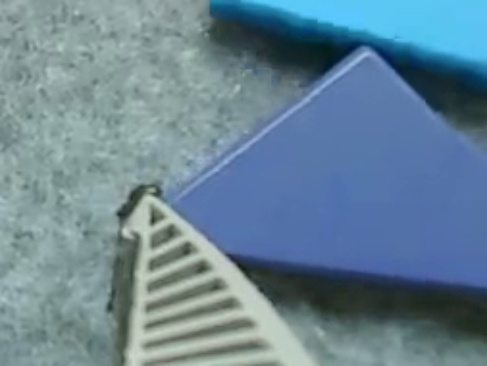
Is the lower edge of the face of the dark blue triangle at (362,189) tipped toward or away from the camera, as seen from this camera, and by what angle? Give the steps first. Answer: Normal (right, down, forward): [0.14, -0.07, -0.99]
Result: Toward the camera by 4°.
